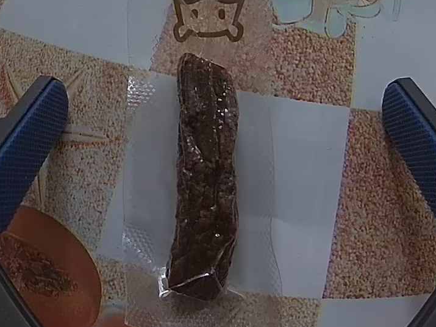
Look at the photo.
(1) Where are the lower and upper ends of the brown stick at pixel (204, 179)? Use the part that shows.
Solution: (198, 300) and (211, 54)
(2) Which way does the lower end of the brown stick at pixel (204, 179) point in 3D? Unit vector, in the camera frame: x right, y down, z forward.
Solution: (-0.04, 0.99, -0.12)
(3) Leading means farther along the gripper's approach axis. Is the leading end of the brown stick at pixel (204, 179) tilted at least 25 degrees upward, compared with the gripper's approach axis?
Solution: yep
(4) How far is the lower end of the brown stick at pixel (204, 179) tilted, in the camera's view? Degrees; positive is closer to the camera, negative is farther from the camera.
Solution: 5
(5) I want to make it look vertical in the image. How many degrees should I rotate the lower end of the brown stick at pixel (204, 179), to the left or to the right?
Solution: turn it right by 3 degrees
